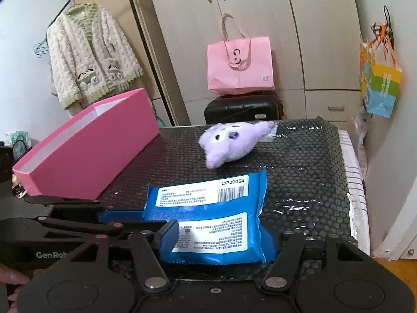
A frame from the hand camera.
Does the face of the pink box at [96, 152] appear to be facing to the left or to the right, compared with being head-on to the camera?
Right
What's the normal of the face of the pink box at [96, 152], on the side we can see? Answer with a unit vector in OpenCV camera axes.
(0.90, 0.03, -0.43)
